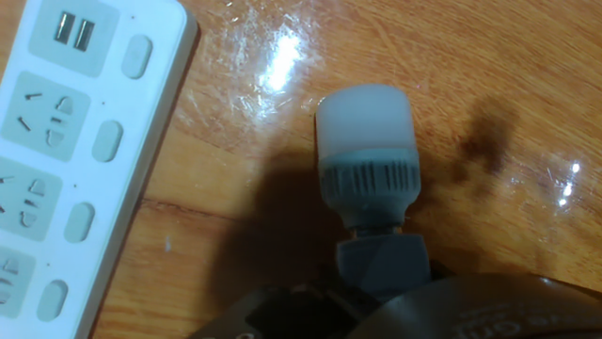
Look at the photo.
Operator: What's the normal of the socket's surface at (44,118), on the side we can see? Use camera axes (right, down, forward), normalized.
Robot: [0.03, 0.13, -0.99]
